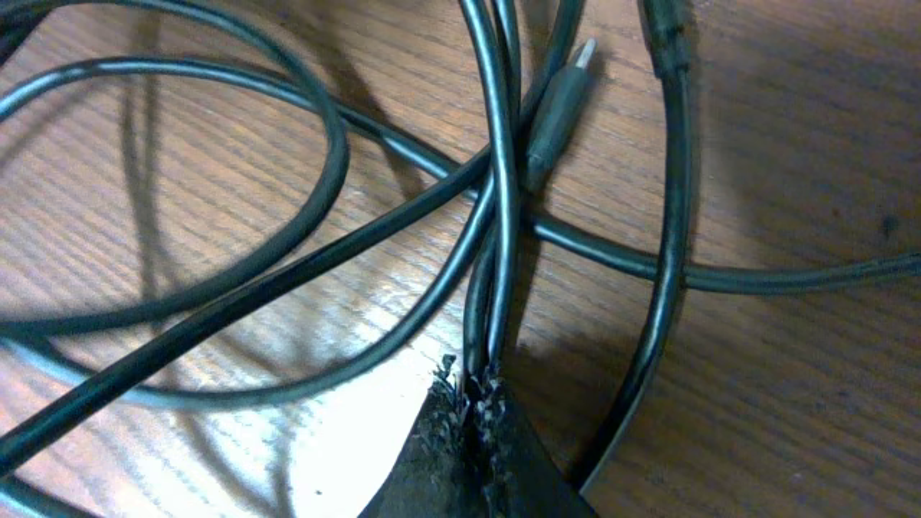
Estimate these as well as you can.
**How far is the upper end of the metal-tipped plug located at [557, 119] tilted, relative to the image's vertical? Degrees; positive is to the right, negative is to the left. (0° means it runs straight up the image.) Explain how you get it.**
Ends: upper [589, 38]; lower [528, 192]
Result: 21

